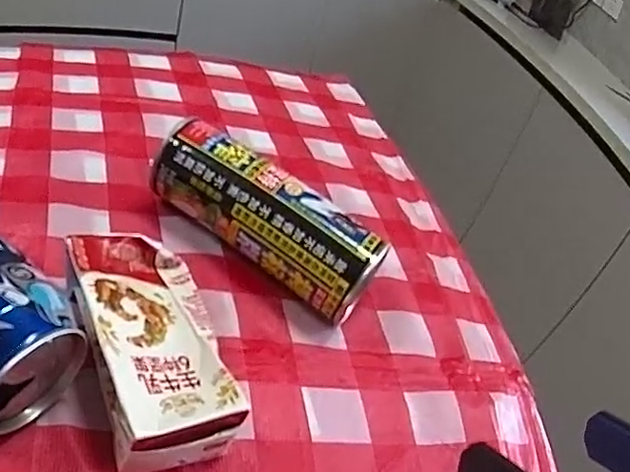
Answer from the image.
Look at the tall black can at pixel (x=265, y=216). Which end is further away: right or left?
The left end.
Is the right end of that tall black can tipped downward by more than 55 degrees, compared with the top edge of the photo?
No.
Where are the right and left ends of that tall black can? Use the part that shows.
(x=365, y=293) and (x=160, y=145)
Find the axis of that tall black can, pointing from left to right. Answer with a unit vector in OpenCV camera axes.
[0.81, 0.57, -0.15]
